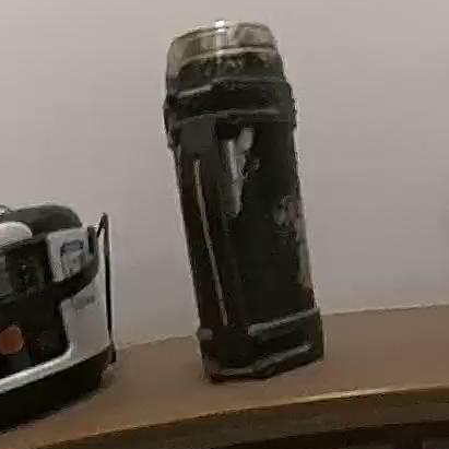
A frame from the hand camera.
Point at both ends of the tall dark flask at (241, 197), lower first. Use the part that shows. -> (269, 375) and (217, 22)
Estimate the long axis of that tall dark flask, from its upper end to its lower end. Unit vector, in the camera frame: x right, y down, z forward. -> [0.17, 0.99, -0.01]
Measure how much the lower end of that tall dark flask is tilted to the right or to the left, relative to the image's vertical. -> 8 degrees right
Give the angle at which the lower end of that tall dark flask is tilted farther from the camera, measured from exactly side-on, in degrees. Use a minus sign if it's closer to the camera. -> -3
